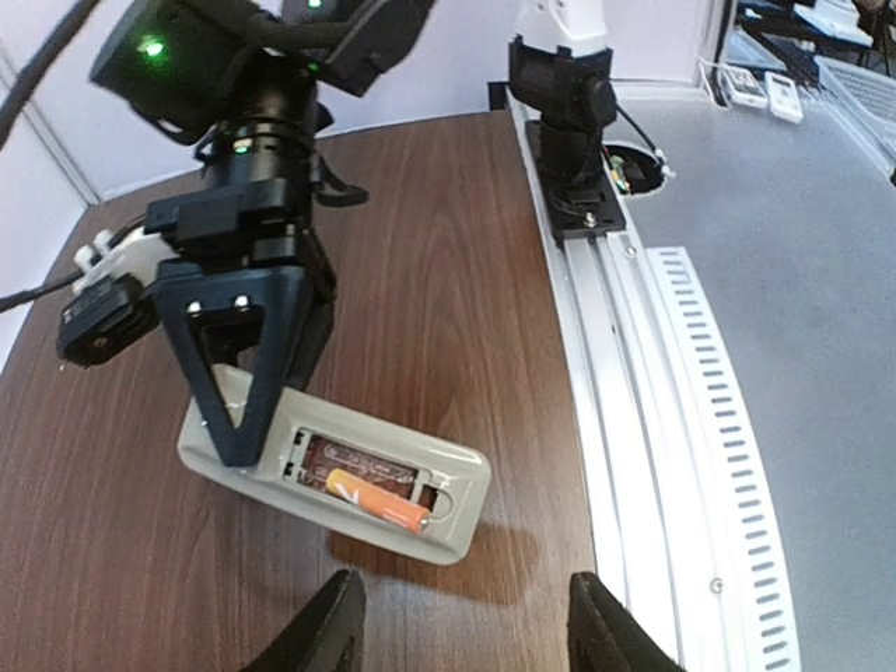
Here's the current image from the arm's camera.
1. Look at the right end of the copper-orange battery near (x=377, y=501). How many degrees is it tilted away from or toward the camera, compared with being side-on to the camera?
16 degrees toward the camera
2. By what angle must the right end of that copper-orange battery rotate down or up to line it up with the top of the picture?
turn it 25 degrees up
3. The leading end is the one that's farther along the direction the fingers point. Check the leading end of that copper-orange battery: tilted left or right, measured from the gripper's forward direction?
left
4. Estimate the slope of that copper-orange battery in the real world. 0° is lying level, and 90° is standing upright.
6 degrees
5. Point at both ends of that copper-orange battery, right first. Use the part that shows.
(x=427, y=524) and (x=328, y=476)
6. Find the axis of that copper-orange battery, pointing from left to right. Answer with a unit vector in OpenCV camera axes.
[0.91, 0.32, -0.26]
